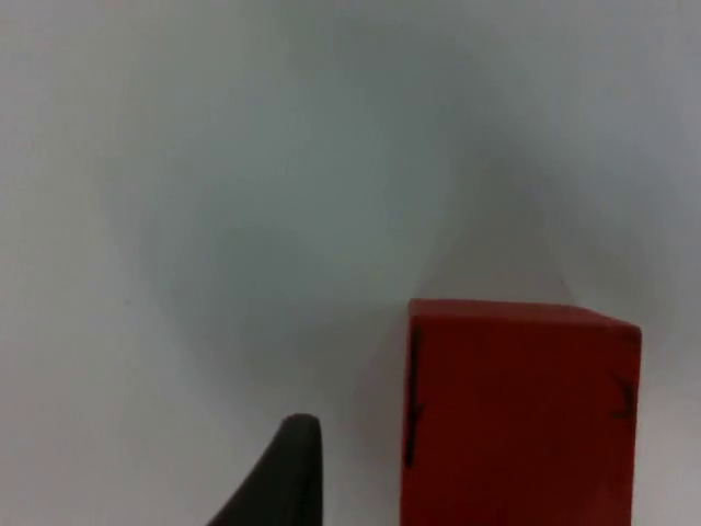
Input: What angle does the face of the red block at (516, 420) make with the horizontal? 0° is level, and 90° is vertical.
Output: 1°.
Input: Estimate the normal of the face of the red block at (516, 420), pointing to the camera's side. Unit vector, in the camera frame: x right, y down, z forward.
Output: [-0.10, -0.06, -0.99]
